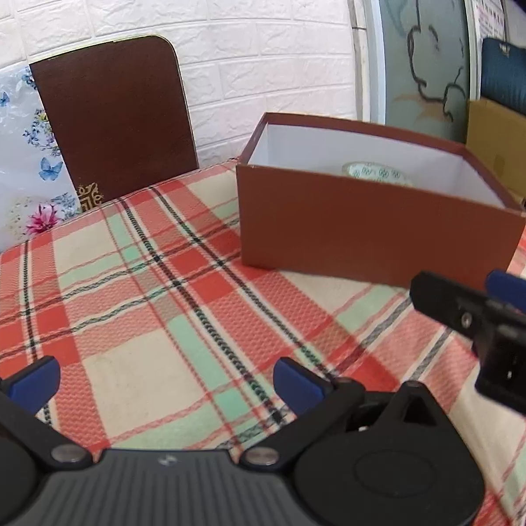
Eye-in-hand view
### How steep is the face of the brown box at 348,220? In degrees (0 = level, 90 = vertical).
88 degrees.

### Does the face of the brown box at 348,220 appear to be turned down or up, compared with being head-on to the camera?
Down.

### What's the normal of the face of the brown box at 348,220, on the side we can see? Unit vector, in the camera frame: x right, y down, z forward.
[-0.19, 0.66, -0.72]

